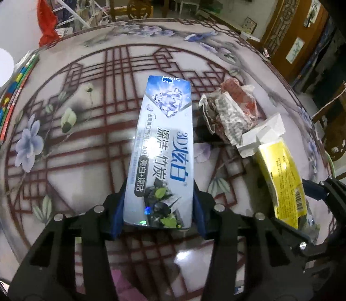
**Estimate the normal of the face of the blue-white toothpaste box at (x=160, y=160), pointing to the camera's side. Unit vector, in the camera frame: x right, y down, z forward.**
[0.15, -0.41, -0.90]

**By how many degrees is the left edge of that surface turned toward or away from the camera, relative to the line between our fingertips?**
3 degrees toward the camera

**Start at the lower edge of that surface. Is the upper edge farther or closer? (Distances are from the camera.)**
Farther

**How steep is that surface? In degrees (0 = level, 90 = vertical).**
2 degrees

